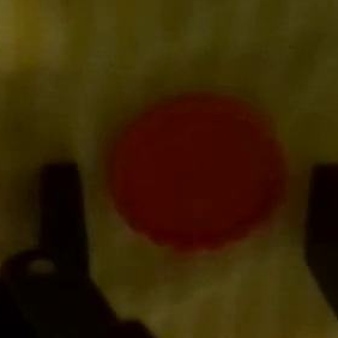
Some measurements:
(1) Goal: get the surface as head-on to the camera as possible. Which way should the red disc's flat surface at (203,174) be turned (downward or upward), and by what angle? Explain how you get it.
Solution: Normal (right, down, forward): x=0.20, y=0.37, z=-0.91
Result: Turn it upward by 23 deg.
